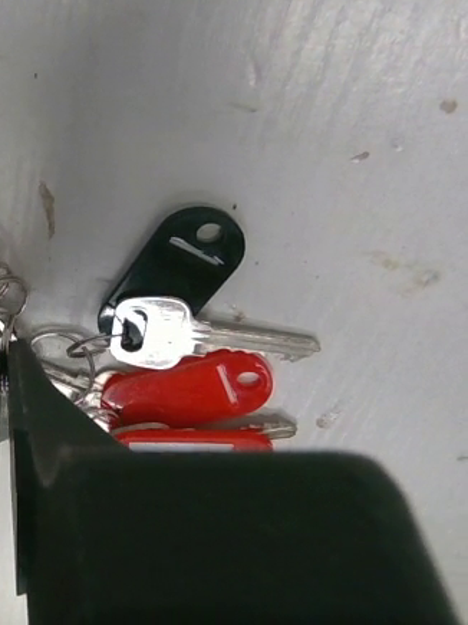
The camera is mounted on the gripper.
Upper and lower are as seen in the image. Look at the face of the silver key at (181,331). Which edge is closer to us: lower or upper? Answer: Upper
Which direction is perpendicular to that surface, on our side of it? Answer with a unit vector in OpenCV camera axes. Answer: (0.14, 0.55, -0.83)
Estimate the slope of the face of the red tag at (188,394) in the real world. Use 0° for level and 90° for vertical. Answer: 3°
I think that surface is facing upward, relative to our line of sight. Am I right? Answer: No
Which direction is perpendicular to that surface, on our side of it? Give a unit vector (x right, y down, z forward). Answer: (0.07, 0.51, -0.86)
